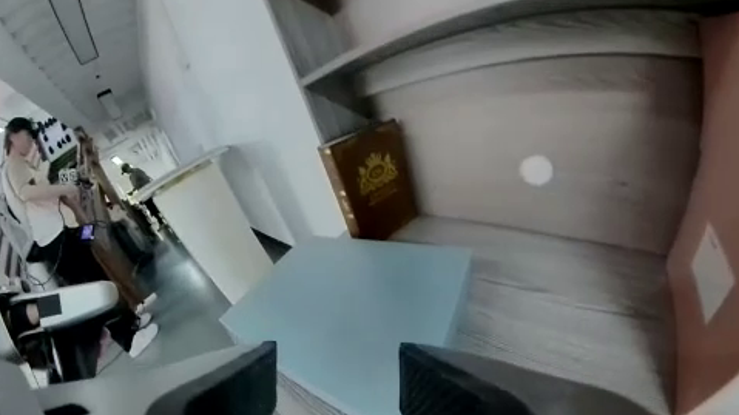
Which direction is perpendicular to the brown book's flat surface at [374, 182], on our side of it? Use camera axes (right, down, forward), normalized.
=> [0.61, 0.18, -0.77]
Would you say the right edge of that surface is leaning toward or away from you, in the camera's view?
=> away from me
